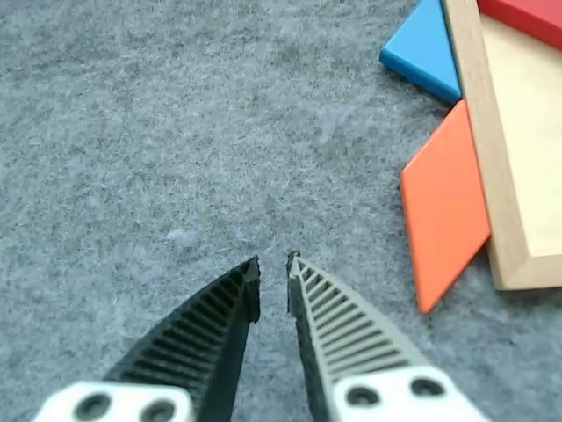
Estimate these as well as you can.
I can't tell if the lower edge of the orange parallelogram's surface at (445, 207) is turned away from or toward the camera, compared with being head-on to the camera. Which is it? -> Toward.
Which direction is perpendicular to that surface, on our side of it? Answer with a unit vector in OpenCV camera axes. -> [-0.17, -0.21, -0.96]
